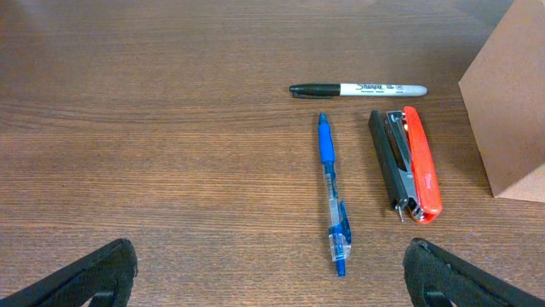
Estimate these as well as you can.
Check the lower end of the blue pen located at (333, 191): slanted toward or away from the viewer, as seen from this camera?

toward the viewer

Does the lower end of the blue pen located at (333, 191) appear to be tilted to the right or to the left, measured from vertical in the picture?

to the right

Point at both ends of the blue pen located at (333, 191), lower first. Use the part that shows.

(345, 275) and (320, 113)

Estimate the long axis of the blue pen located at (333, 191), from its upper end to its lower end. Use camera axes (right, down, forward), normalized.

x=0.02, y=0.84, z=-0.54

